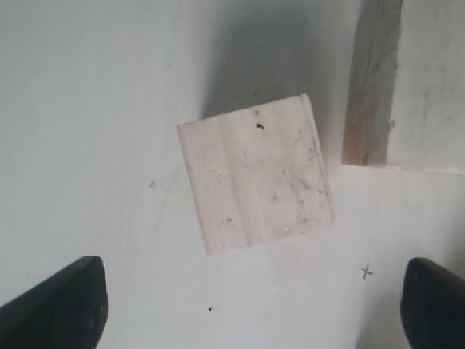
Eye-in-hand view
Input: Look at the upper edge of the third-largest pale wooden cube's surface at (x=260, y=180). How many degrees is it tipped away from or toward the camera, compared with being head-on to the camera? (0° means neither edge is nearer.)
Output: Toward by 5 deg
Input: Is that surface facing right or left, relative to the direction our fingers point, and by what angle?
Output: Left by 3 deg
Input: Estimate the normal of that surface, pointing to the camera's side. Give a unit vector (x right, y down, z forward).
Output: x=-0.08, y=0.07, z=-0.99
